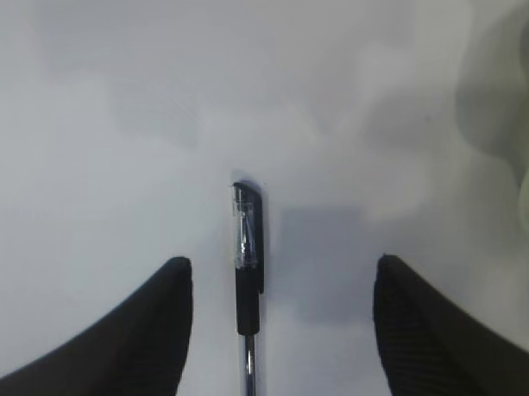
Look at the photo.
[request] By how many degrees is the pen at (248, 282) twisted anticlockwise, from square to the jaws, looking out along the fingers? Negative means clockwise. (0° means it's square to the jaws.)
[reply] 0
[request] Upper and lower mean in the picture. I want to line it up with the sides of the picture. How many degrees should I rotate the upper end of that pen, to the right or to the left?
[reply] 0°
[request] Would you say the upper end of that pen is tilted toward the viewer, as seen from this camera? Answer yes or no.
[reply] yes
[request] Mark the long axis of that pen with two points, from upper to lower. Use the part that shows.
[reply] (248, 183) and (248, 395)
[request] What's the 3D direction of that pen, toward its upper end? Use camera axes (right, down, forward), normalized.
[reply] (0.00, -0.98, -0.18)
